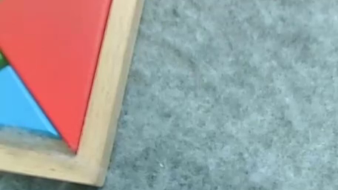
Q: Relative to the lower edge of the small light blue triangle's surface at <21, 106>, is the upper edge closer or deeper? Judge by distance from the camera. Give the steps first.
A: Normal (right, down, forward): x=-0.13, y=-0.36, z=-0.92
Result: Deeper.
